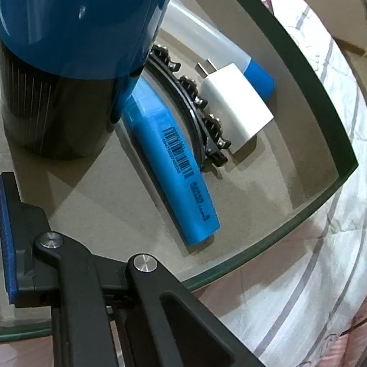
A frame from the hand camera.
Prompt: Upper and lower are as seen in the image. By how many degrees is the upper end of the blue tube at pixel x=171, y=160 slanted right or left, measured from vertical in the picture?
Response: left by 25 deg

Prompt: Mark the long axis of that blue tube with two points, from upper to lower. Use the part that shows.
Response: x=131, y=83 and x=203, y=240

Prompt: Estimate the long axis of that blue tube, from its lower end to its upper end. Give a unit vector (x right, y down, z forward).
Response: (-0.44, -0.90, -0.01)

